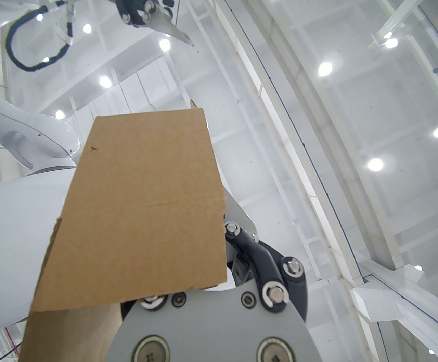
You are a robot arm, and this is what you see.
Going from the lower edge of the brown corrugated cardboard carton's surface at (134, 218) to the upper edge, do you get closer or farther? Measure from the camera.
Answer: farther
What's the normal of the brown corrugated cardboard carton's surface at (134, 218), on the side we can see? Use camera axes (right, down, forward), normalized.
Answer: [0.10, -0.53, -0.84]
